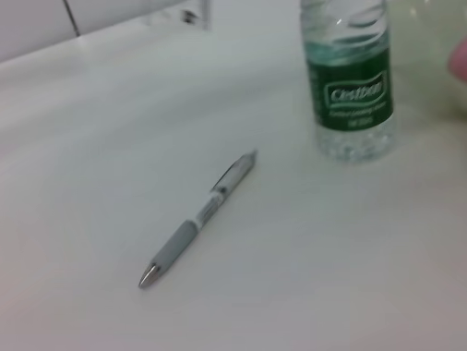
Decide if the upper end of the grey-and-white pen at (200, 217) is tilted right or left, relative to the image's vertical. Right
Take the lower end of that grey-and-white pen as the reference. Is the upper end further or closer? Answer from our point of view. Further
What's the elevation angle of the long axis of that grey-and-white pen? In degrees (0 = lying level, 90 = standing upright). 1 degree
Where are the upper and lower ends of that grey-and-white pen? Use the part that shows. (255, 150) and (141, 289)
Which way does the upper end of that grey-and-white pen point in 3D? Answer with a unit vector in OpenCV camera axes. x=0.48, y=-0.57, z=0.66
